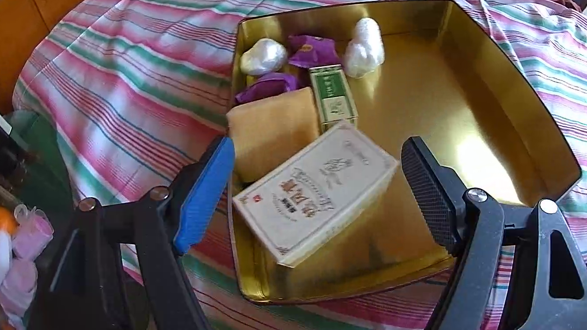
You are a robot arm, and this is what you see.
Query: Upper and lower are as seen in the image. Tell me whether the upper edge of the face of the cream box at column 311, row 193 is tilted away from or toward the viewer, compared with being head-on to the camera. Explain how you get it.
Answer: Normal (right, down, forward): x=-0.11, y=-0.43, z=-0.90
Result: Away from the viewer
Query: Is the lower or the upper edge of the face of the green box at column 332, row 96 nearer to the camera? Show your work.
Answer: Normal (right, down, forward): x=-0.11, y=-0.48, z=-0.87
Result: The lower edge
